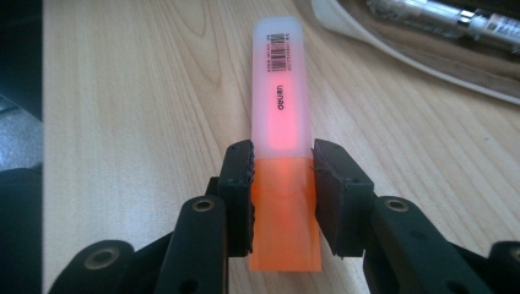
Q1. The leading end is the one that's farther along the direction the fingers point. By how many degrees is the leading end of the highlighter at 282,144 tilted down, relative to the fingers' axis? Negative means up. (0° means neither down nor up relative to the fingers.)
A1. -45

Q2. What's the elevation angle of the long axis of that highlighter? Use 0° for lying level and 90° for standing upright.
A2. 3°

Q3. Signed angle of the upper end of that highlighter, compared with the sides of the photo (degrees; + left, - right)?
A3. 4

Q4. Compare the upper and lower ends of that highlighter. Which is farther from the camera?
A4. Upper

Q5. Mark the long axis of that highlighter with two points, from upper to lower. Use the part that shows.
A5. 274,17 and 290,271

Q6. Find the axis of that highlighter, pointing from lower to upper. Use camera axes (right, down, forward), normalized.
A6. x=-0.02, y=-0.89, z=0.46

